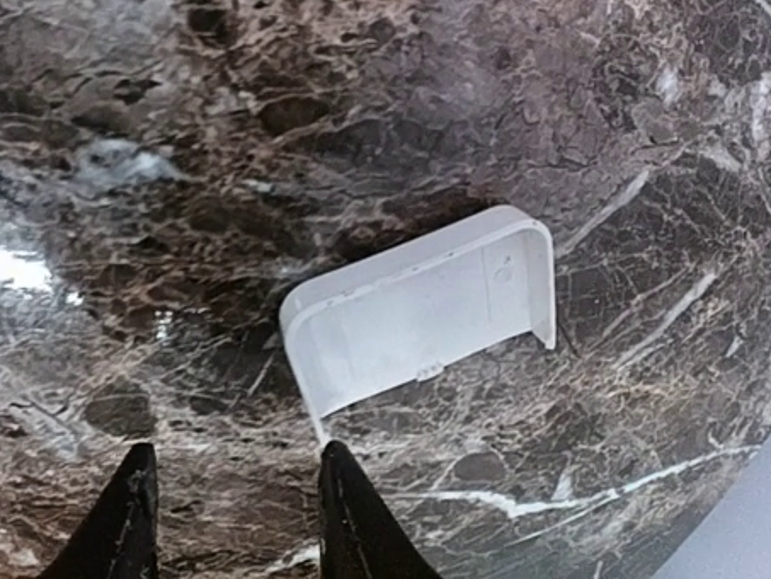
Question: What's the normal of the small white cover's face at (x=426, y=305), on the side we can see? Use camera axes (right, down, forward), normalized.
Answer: [0.39, 0.61, -0.69]

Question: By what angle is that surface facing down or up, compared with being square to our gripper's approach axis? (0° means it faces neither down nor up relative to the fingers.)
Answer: Down by 2 degrees

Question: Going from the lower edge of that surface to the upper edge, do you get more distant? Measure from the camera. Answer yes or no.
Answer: No

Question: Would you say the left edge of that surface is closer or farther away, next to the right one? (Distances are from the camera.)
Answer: Closer

